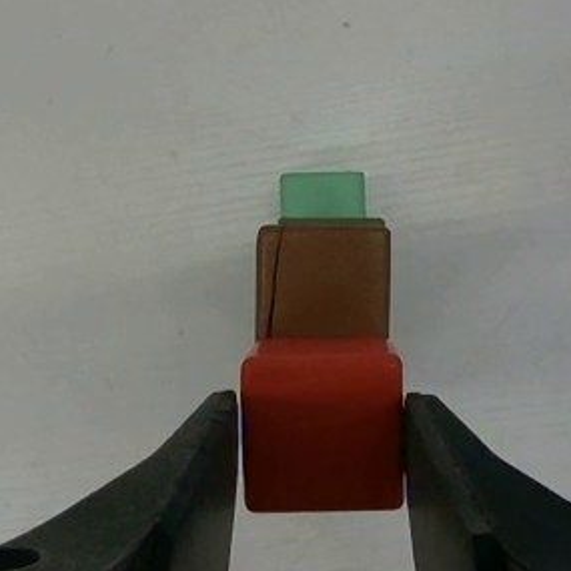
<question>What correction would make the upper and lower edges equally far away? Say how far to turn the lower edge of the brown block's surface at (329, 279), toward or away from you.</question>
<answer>turn it 6 deg away from me</answer>
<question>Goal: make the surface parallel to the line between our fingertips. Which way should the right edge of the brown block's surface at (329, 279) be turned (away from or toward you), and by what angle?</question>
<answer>turn it 6 deg toward me</answer>
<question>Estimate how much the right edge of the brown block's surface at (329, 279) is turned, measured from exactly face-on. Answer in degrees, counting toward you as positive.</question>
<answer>-6</answer>
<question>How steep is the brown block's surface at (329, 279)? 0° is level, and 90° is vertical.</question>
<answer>10 deg</answer>
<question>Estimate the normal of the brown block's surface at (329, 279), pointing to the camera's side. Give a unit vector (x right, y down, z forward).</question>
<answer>(0.04, -0.10, -0.99)</answer>
